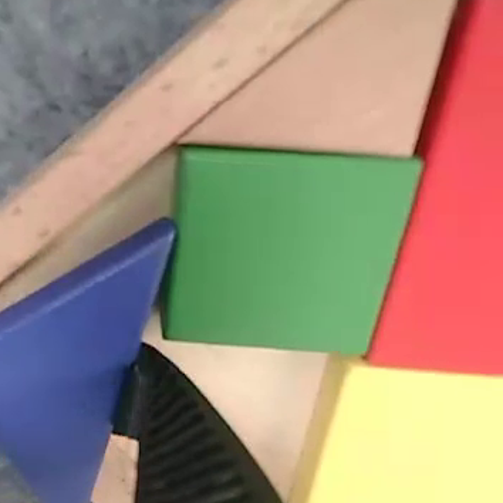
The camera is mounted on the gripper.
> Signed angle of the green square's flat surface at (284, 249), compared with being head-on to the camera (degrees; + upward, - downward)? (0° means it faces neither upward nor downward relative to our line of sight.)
-27
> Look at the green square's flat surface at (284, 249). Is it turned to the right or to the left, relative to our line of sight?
to the right
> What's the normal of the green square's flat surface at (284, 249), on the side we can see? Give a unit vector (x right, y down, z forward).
[0.21, 0.44, -0.87]
